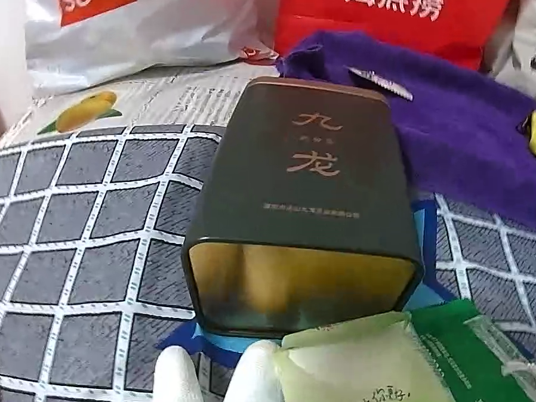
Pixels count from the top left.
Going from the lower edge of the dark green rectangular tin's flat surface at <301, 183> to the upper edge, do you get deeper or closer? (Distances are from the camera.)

deeper

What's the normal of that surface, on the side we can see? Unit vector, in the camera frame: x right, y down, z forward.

[0.03, -0.73, -0.69]

